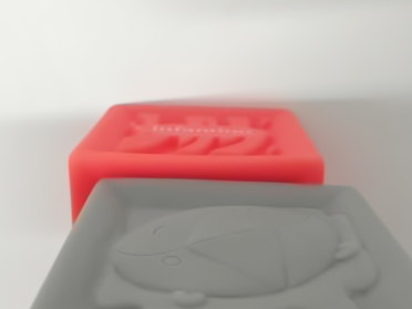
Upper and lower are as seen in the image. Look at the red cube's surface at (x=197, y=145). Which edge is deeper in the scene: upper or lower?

upper

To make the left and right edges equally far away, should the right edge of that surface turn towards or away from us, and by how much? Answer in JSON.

{"turn": "towards", "degrees": 4}

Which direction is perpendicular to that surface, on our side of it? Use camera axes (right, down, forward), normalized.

(0.03, -0.95, -0.32)

